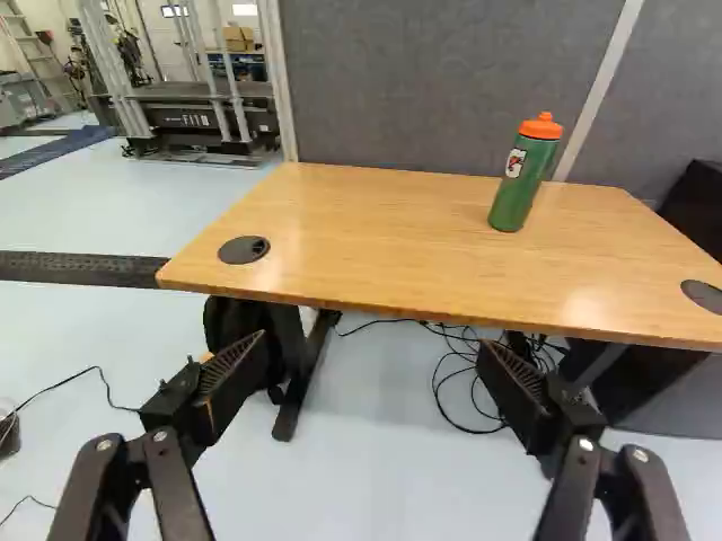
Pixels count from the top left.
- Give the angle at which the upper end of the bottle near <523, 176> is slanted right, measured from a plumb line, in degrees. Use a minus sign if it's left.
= -1
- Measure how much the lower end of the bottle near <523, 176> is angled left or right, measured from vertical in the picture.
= left by 21 deg
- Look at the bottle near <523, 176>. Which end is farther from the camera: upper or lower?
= lower
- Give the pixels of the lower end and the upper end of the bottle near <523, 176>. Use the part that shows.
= <502, 230> and <547, 112>
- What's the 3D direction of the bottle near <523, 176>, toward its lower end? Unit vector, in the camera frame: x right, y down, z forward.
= (0.01, 0.77, 0.64)
